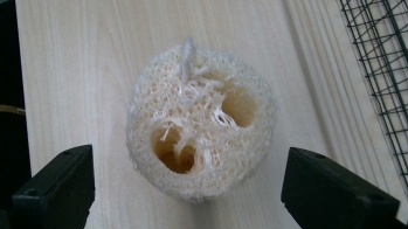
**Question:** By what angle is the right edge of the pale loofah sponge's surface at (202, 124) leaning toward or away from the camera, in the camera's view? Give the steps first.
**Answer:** Normal (right, down, forward): (0.12, -0.11, -0.99)
Result: away from the camera by 7°

